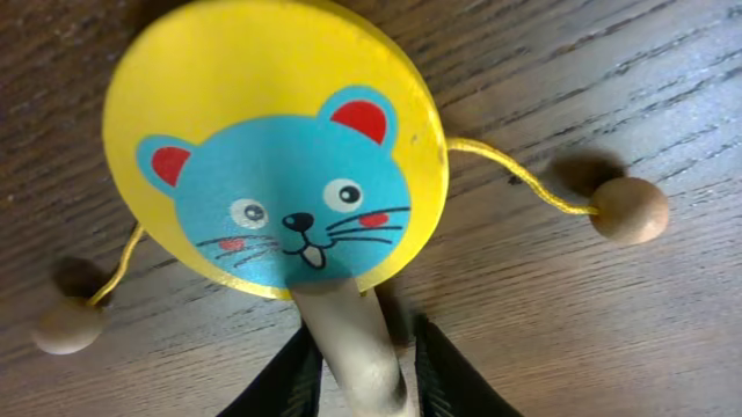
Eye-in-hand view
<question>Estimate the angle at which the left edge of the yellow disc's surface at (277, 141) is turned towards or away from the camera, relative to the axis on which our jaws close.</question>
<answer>3 deg towards the camera</answer>
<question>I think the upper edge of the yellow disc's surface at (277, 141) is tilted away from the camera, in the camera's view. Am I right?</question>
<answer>nope</answer>
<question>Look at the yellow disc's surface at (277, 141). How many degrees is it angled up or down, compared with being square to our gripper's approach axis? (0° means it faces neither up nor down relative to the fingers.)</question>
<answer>10 deg down</answer>
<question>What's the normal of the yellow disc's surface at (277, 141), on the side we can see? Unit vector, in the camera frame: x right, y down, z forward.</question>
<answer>x=0.04, y=0.59, z=-0.81</answer>
